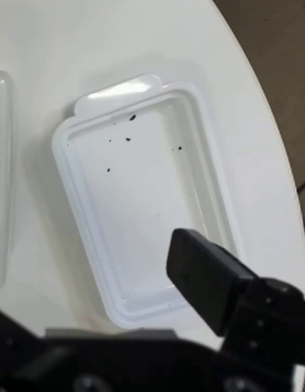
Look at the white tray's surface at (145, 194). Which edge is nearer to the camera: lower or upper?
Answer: Upper.
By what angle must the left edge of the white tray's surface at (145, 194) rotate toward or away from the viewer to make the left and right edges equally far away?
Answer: Turn it away from the viewer by 17°.
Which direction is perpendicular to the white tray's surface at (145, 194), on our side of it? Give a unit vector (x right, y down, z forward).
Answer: (0.31, 0.19, -0.93)
